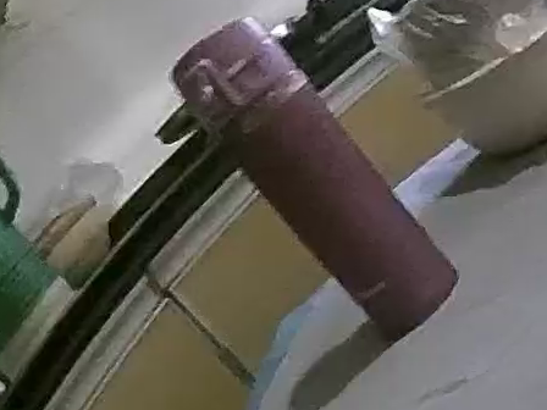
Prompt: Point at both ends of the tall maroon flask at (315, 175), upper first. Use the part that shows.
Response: (205, 34) and (433, 314)

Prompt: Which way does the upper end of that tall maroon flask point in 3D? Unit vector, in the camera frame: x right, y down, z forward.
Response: x=-0.67, y=-0.73, z=-0.13

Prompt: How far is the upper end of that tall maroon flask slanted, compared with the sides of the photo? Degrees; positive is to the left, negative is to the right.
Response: 39

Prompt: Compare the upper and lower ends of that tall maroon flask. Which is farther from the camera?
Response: the lower end

